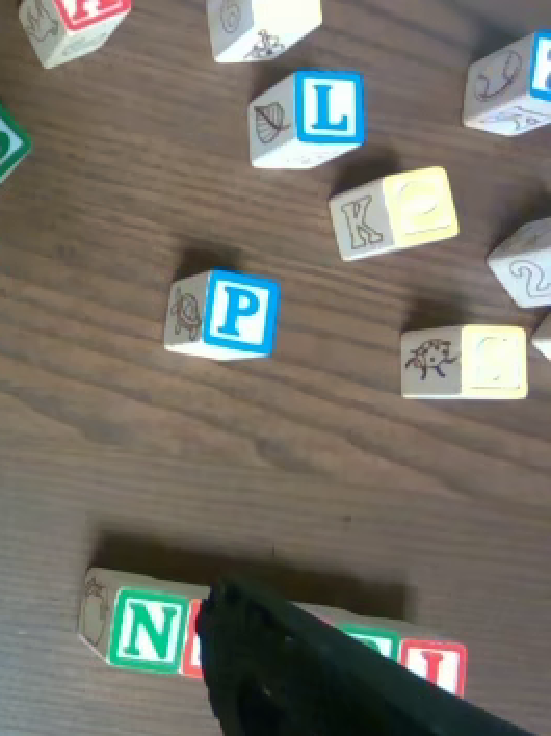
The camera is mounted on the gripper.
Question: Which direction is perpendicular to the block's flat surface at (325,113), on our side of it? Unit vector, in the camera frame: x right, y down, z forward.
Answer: [0.58, -0.03, -0.81]

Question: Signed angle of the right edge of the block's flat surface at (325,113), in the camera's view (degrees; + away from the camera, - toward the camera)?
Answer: 39

